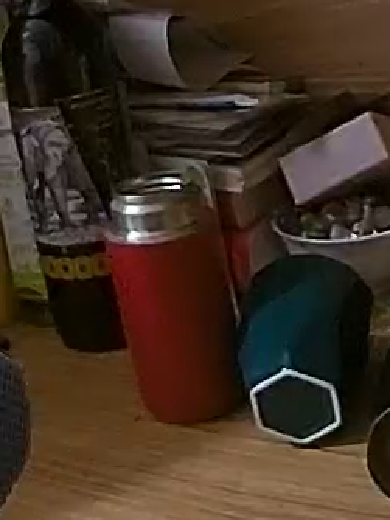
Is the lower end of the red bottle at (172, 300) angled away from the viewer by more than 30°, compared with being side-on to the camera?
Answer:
no
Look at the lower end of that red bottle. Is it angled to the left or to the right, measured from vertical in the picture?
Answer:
right
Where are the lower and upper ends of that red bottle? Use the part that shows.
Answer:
(199, 422) and (148, 177)
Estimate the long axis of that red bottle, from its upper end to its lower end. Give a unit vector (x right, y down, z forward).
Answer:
[0.17, 0.94, 0.30]
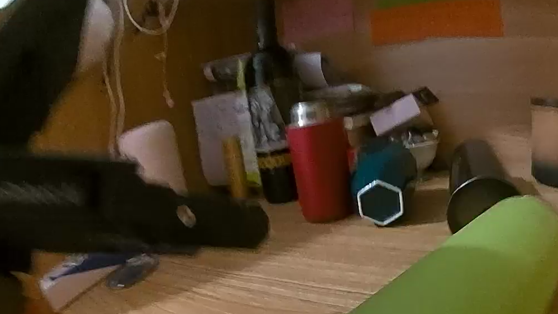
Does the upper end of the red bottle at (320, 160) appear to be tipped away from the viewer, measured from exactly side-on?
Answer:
no
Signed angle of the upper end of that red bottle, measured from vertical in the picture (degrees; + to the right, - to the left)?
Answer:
-7
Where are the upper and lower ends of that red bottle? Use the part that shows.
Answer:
(313, 100) and (328, 221)
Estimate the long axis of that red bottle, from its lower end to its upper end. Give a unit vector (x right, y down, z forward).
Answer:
[-0.17, -0.98, -0.11]
